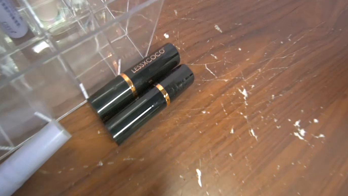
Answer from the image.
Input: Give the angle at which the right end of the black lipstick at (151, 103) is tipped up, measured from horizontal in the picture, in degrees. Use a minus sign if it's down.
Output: 38
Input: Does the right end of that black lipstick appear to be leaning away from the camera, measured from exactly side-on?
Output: yes
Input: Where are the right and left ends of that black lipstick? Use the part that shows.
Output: (191, 71) and (111, 135)
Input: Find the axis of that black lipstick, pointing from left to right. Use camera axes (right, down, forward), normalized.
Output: [0.71, -0.55, 0.44]
